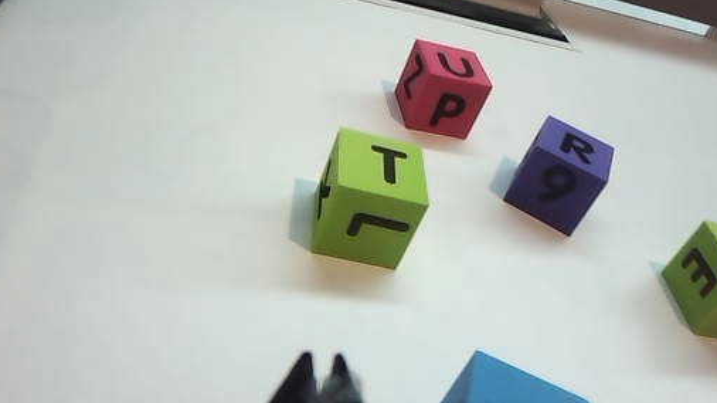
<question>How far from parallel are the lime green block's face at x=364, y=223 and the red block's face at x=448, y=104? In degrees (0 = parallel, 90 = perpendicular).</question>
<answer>6°</answer>
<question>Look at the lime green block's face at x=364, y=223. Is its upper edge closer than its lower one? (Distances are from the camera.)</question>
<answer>Yes</answer>
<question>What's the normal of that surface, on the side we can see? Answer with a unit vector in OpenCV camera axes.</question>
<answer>x=0.01, y=0.67, z=-0.75</answer>
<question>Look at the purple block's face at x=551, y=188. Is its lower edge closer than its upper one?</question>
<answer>No</answer>
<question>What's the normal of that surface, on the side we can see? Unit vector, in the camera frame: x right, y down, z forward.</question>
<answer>x=-0.41, y=0.49, z=-0.77</answer>
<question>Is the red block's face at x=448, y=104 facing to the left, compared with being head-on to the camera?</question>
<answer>No</answer>
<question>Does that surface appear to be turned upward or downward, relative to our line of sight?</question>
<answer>Down</answer>
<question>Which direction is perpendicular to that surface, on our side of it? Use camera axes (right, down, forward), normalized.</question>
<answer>x=0.12, y=0.67, z=-0.73</answer>
